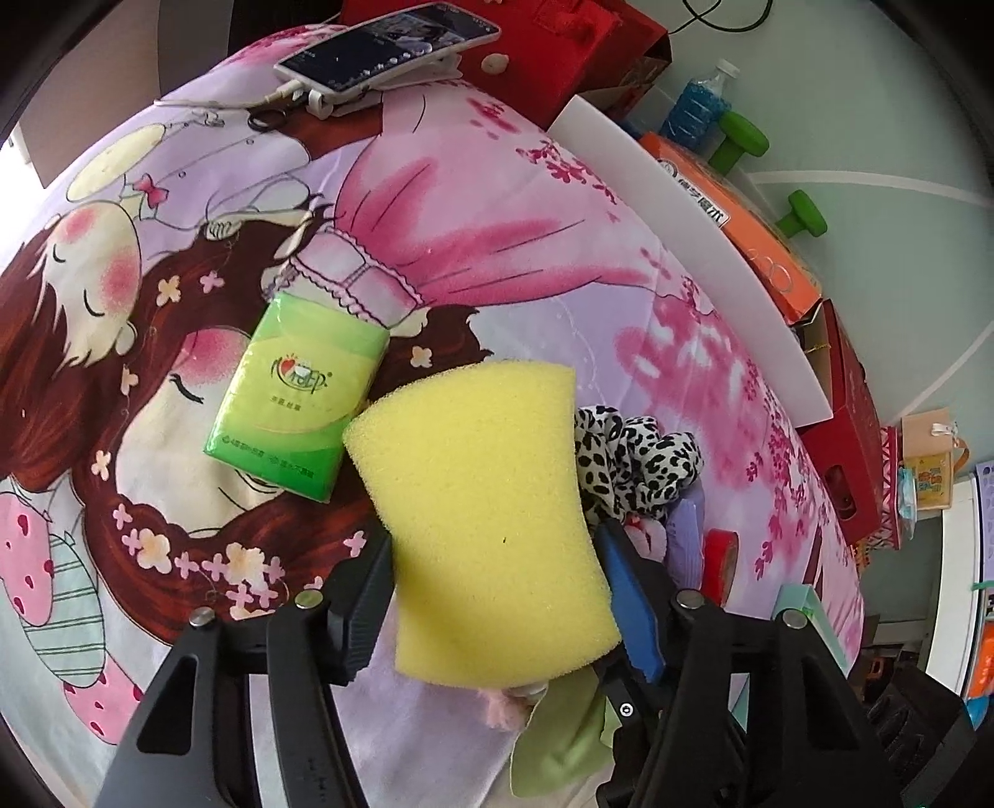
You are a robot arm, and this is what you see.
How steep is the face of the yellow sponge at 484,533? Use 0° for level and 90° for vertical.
35 degrees
